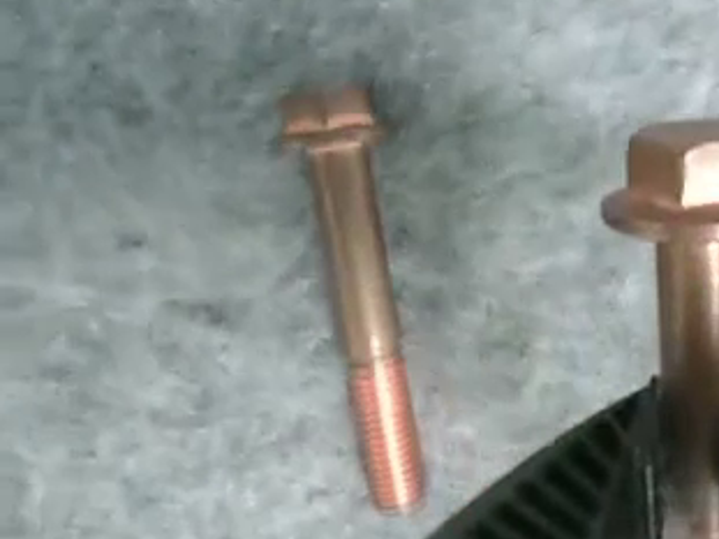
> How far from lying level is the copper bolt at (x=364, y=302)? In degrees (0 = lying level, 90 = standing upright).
5 degrees
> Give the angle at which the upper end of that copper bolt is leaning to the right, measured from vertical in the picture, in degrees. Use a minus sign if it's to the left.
-10
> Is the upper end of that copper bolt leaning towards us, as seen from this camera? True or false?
true
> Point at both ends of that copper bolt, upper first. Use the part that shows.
(x=326, y=90) and (x=400, y=513)
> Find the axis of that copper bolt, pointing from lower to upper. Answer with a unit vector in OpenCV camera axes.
x=-0.16, y=-0.98, z=-0.13
